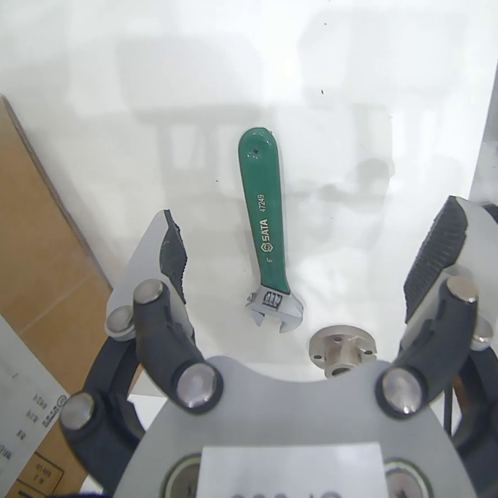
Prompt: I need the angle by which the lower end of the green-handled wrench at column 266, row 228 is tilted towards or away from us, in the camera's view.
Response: away by 41°

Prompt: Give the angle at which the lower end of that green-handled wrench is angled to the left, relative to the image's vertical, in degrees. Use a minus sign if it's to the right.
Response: -6

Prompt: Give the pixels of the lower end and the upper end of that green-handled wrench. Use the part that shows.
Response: column 277, row 333 and column 255, row 127

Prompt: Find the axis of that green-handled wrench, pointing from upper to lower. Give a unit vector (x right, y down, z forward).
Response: (0.13, 0.77, 0.63)

